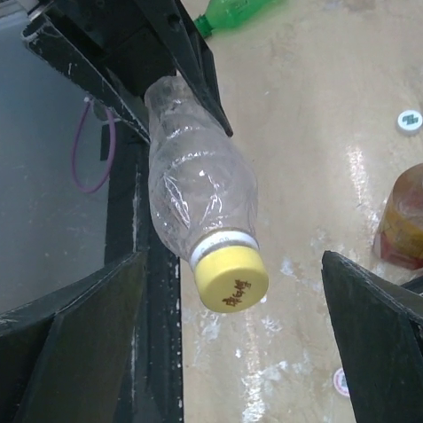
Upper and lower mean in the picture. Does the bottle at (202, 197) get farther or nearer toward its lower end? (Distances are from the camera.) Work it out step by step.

Ends: lower (240, 310); upper (162, 77)
Axis, upper to lower (right, down, forward): x=0.25, y=0.72, z=-0.65
Result: Nearer.

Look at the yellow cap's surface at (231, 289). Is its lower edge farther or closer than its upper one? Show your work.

Normal (right, down, forward): x=0.17, y=0.56, z=-0.81
Result: Farther.

